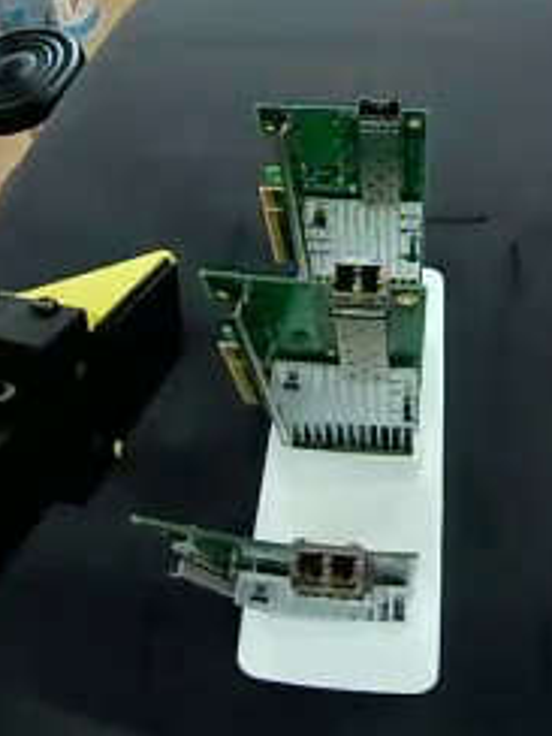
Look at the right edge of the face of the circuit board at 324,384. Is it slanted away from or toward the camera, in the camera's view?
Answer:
toward the camera
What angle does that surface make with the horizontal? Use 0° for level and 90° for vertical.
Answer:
86°
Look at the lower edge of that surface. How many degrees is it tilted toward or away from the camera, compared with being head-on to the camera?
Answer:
away from the camera by 61°
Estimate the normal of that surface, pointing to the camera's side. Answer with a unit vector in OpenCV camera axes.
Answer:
[-0.19, 0.85, -0.49]
